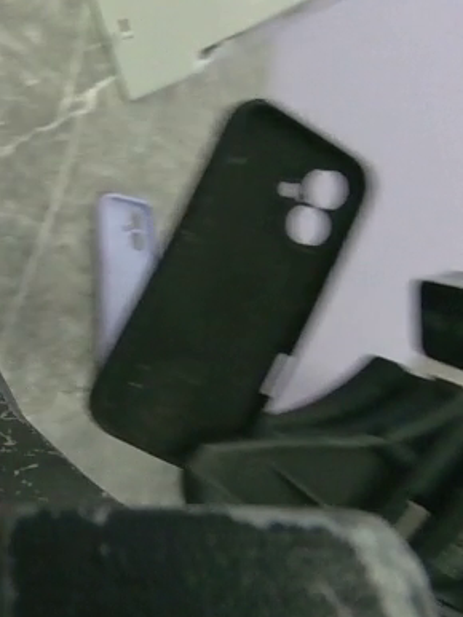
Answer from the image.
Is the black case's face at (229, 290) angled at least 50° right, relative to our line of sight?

no

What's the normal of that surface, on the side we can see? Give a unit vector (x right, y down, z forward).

(0.51, 0.15, -0.85)

